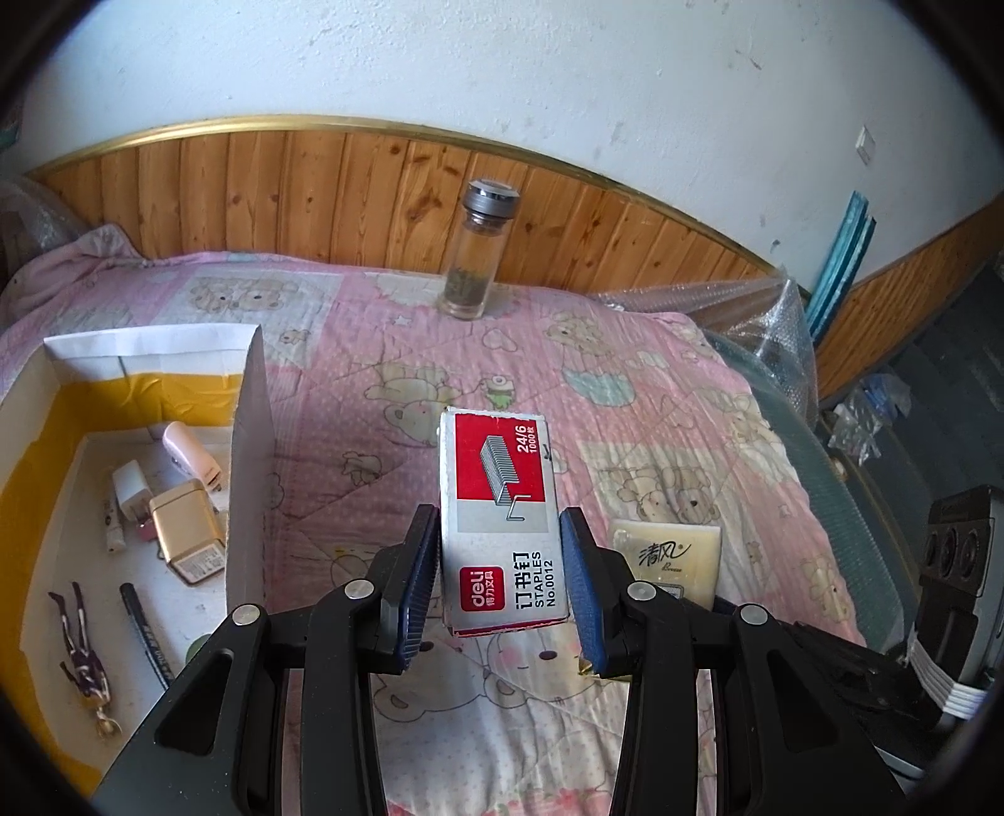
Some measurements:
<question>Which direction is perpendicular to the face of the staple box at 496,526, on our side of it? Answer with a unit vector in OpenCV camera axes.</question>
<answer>x=0.28, y=-0.48, z=-0.83</answer>
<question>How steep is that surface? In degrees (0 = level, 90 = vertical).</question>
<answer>16 deg</answer>
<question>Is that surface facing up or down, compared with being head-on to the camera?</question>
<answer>up</answer>
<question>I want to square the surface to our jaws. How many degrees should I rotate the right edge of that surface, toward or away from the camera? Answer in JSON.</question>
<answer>{"turn": "toward", "degrees": 15}</answer>
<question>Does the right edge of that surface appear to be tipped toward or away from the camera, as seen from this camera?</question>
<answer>away</answer>
